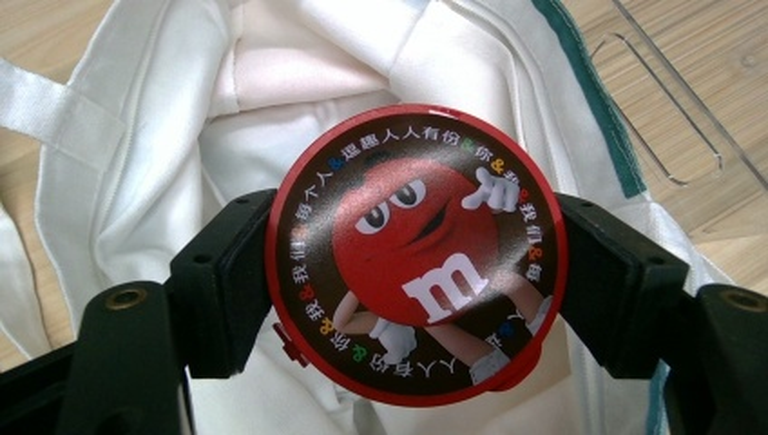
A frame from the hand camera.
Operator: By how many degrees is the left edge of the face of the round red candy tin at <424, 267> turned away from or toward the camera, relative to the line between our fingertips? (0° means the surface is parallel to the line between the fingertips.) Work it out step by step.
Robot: Normal (right, down, forward): [0.00, -0.12, -0.99]
Line between the fingertips: [1.00, 0.00, 0.00]
Result: 0 degrees
